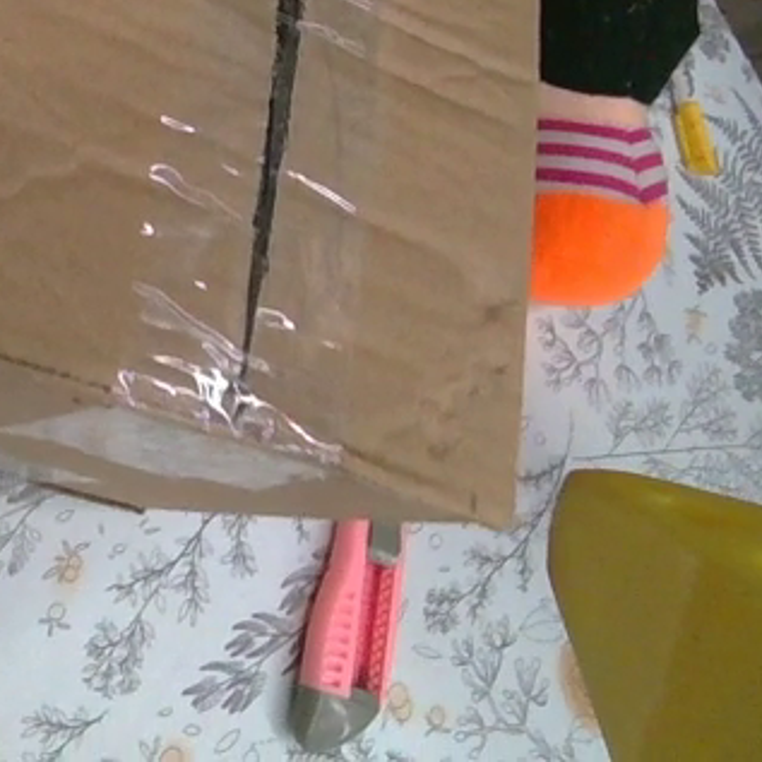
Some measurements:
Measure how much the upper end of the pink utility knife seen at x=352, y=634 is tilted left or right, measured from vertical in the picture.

Right by 11 degrees.

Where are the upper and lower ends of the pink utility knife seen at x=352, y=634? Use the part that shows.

x=374, y=520 and x=328, y=758

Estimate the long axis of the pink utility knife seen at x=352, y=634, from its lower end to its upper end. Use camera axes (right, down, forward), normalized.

(0.20, -0.94, 0.28)

